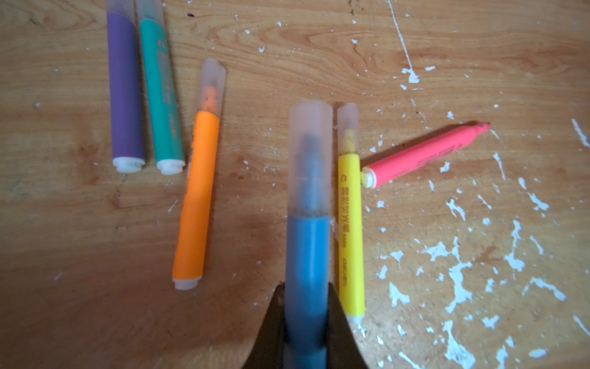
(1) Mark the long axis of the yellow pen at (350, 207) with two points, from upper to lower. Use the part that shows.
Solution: (347, 103) and (353, 324)
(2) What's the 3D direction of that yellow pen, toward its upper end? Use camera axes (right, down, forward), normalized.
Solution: (0.02, -0.98, 0.17)
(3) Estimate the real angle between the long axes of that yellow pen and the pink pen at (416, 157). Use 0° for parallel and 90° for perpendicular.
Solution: 66 degrees
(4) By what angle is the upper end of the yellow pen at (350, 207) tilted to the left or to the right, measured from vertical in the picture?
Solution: 2 degrees to the left
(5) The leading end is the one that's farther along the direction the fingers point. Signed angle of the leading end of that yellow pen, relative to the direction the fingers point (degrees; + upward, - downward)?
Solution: 52
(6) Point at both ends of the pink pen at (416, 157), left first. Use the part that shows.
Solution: (361, 182) and (489, 123)
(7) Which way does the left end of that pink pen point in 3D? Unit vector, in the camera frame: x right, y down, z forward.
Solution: (-0.91, 0.36, -0.19)
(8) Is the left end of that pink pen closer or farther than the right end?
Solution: closer
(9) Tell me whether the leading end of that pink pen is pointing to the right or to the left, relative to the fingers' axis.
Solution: to the right
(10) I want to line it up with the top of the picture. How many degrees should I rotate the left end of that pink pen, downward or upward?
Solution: turn it 25 degrees upward
